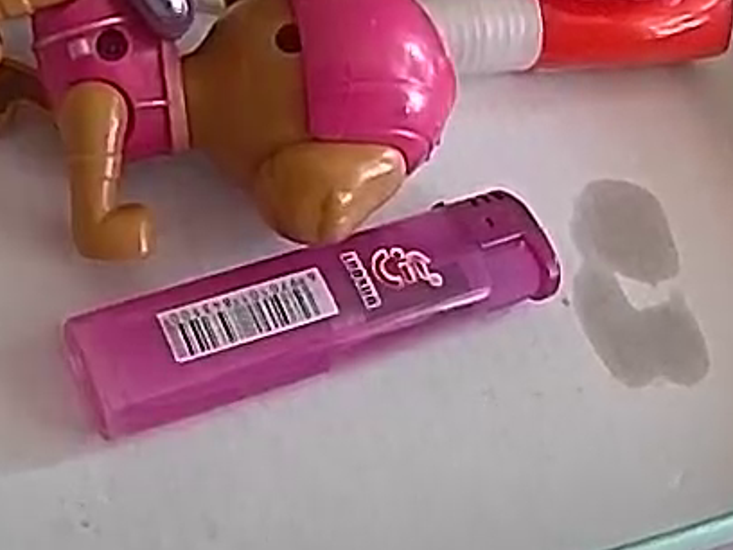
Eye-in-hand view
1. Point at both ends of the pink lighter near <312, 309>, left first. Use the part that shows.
<76, 392> and <546, 223>
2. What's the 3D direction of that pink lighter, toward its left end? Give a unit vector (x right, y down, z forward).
(-0.84, 0.30, -0.46)
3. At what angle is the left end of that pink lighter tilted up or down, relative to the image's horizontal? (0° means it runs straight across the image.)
20° down
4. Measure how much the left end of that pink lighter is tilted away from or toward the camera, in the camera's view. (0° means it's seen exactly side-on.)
26° toward
